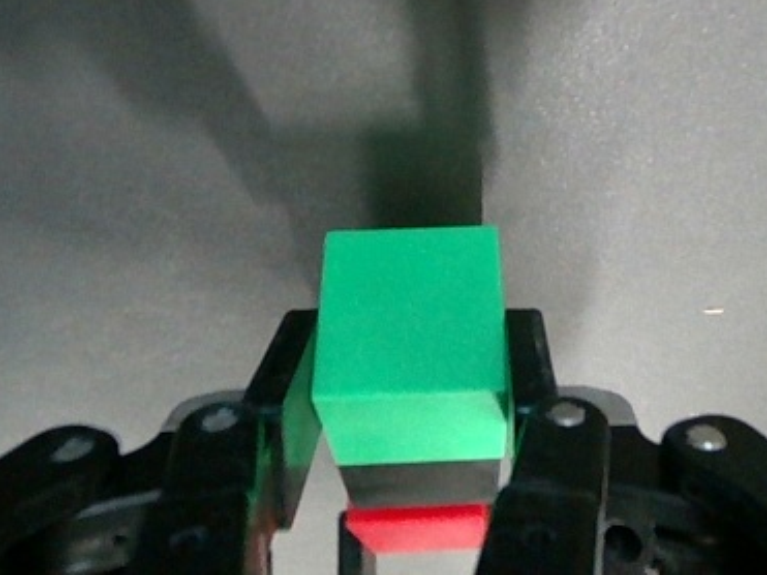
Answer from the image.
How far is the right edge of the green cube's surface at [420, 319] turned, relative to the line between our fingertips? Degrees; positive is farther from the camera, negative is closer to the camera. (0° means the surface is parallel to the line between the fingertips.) 1
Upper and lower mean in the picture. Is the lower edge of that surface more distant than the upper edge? No
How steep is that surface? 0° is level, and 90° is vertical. 89°
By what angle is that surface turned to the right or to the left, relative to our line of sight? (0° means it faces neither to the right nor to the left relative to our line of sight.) To the left by 3°
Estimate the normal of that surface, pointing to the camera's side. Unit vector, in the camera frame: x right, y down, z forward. (-0.08, -0.53, -0.84)
